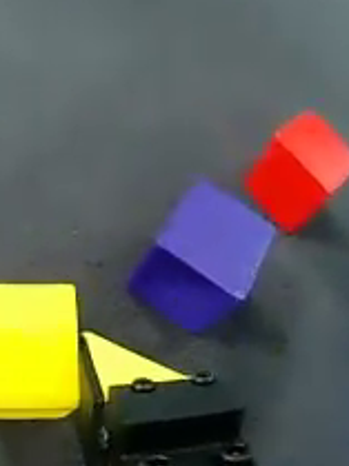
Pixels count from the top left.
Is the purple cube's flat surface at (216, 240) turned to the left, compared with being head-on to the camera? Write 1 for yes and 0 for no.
0
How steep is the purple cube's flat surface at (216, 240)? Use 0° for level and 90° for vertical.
1 deg
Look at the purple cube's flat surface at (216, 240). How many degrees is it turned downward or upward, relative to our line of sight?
Up by 32 deg
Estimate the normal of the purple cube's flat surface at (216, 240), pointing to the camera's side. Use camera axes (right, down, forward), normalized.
[0.35, -0.49, -0.80]
